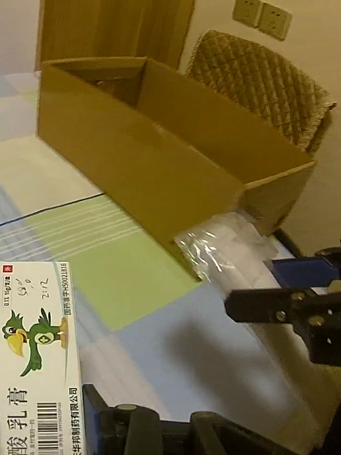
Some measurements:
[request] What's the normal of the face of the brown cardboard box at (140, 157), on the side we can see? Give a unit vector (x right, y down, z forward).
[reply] x=-0.66, y=0.31, z=-0.68
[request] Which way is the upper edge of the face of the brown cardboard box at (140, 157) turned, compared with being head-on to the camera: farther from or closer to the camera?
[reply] closer
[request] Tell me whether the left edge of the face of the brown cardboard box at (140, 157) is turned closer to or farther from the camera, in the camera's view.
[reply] farther
